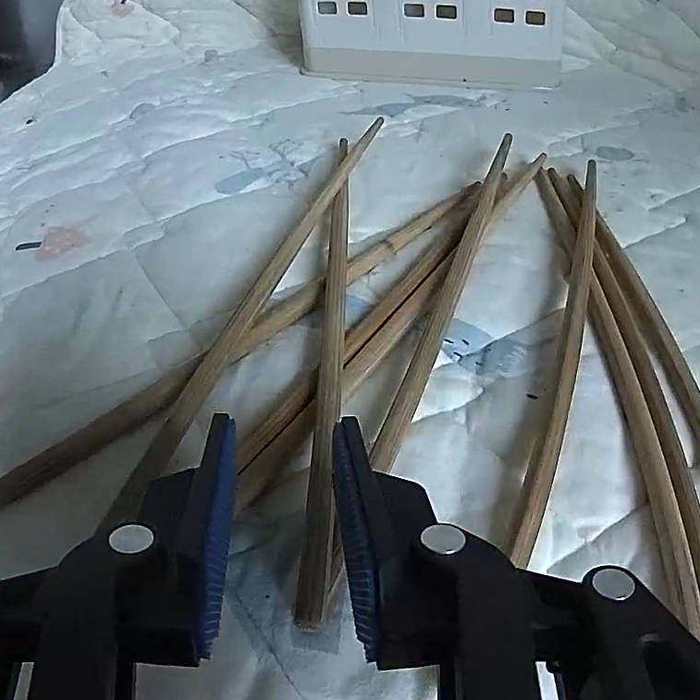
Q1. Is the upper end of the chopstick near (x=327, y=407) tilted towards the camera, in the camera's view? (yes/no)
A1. No.

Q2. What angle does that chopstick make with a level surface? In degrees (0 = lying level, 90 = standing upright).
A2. 0 deg.

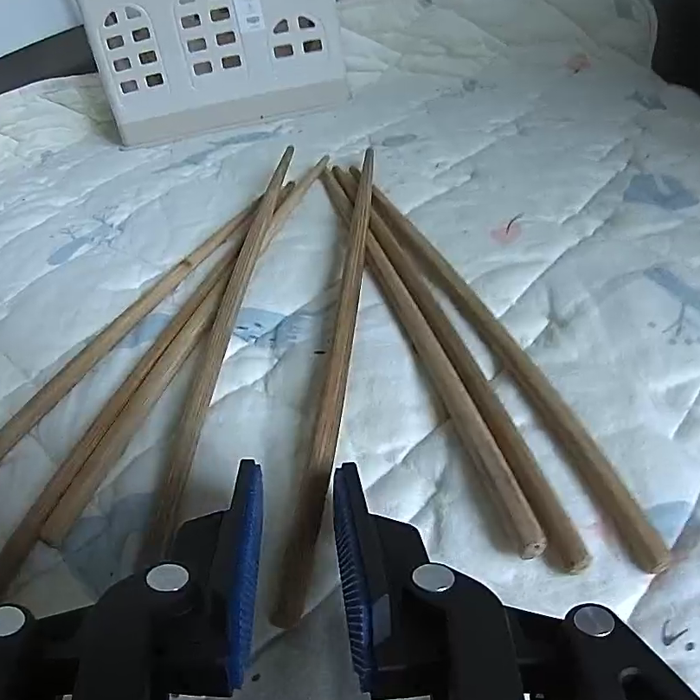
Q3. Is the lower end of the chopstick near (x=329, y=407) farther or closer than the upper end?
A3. Closer.

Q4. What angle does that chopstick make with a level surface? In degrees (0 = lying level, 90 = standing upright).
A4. 2 deg.

